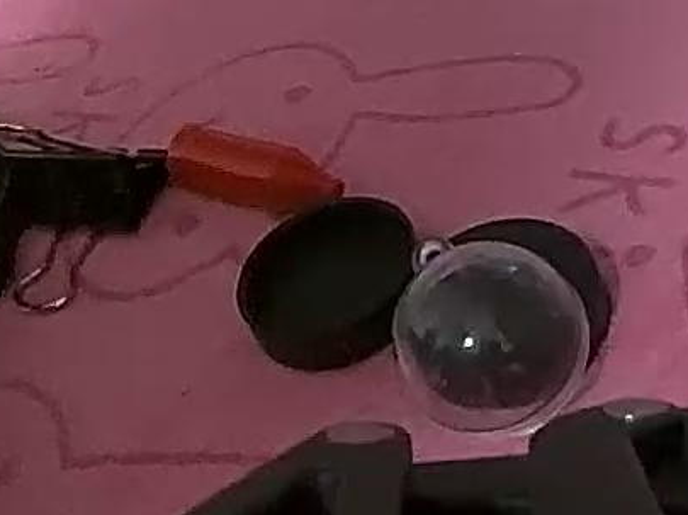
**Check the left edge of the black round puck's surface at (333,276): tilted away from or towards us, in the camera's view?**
Away from us

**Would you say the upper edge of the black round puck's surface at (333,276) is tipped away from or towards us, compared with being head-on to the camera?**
Away from us

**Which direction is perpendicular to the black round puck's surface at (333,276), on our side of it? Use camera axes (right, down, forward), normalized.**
[-0.43, -0.64, -0.64]

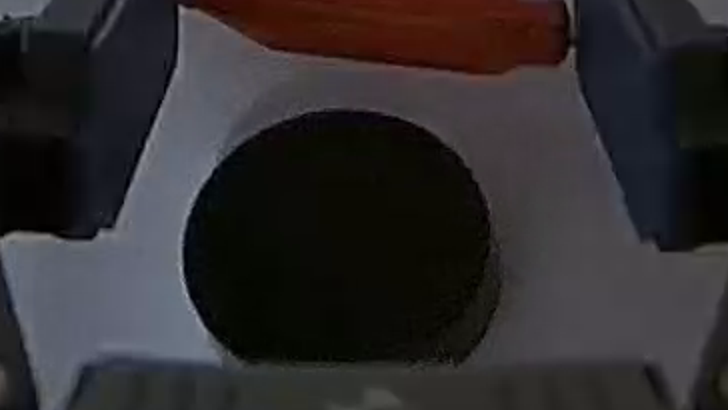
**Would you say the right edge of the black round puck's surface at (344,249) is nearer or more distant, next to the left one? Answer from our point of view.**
Nearer

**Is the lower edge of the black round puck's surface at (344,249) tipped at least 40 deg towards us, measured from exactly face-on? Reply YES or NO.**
NO

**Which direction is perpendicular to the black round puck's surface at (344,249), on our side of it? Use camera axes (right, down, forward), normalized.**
[-0.19, -0.32, -0.93]

